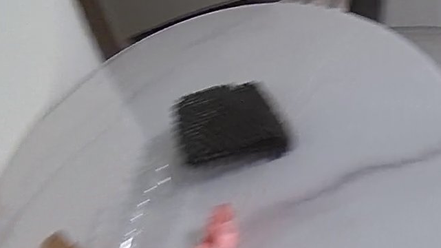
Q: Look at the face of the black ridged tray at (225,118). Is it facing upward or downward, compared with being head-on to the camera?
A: up
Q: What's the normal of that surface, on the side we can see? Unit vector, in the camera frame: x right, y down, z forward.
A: (-0.05, -0.86, -0.51)
